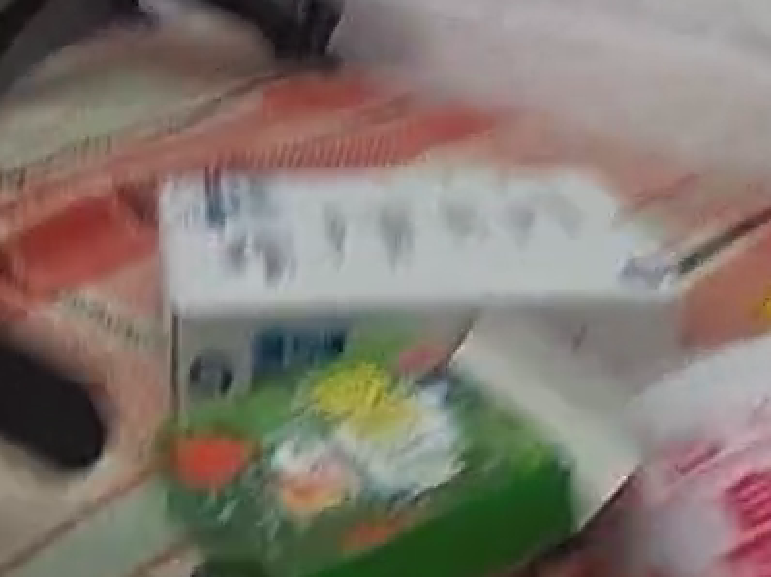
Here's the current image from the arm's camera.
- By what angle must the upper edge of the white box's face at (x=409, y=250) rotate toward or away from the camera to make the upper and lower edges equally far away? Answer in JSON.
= {"turn": "toward", "degrees": 64}
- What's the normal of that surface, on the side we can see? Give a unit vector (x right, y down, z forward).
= x=0.05, y=-0.88, z=-0.47
